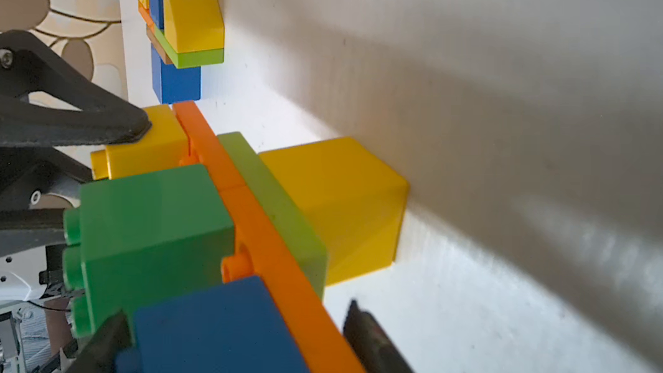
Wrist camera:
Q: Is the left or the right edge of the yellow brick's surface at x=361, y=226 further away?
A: right
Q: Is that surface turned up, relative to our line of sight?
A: no
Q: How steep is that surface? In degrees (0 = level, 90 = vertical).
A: 75°
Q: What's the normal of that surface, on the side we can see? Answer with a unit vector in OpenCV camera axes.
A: (0.37, 0.56, -0.74)
